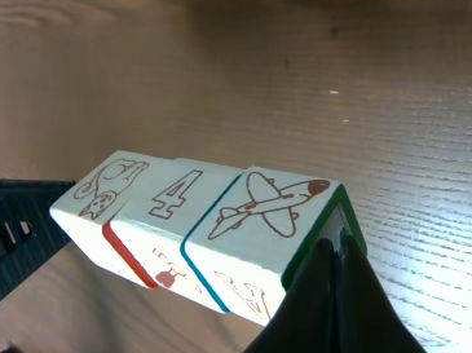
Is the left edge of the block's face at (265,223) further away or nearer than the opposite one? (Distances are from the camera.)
further away
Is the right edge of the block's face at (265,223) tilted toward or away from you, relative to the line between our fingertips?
toward me
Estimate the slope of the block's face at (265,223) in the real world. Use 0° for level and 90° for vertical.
58 deg
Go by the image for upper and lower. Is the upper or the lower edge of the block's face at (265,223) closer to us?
the lower edge
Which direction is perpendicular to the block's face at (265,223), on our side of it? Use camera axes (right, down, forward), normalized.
(-0.34, -0.73, -0.59)
